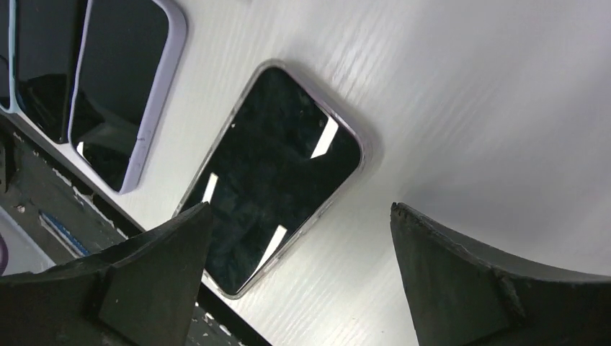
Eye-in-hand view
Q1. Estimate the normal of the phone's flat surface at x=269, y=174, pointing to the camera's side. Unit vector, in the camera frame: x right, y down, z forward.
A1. (-0.45, 0.22, -0.86)

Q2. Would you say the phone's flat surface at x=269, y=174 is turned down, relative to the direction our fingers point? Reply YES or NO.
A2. NO

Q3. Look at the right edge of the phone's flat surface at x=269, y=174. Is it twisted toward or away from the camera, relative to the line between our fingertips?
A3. toward the camera

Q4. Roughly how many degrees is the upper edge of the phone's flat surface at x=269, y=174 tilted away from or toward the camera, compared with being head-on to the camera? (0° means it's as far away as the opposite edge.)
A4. 16° toward the camera

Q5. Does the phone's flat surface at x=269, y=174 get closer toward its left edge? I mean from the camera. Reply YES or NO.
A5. NO

